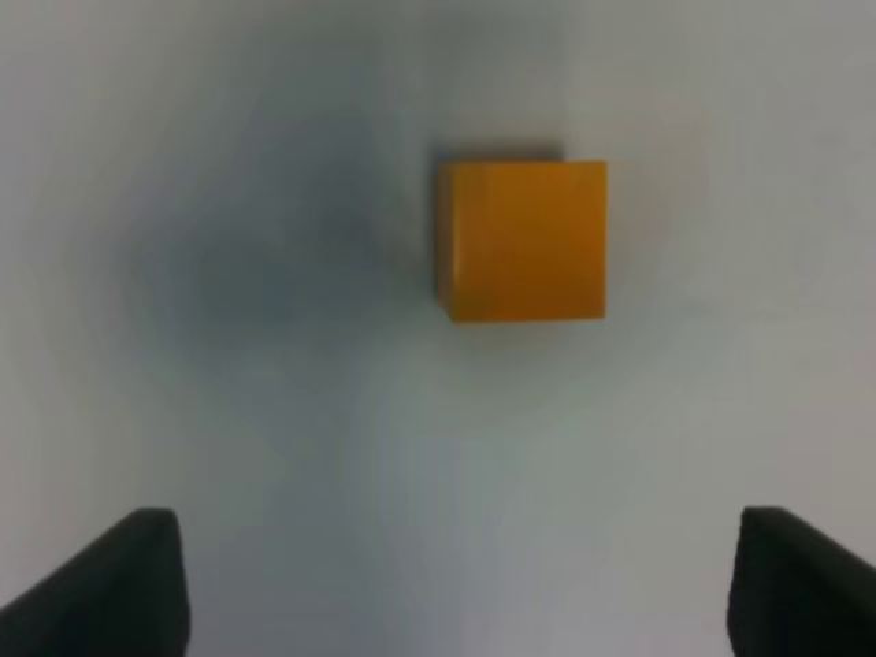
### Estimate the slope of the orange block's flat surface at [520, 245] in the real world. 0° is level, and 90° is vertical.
1 degree

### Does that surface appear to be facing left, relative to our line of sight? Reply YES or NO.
NO

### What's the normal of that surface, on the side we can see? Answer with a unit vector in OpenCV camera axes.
(0.11, 0.15, -0.98)

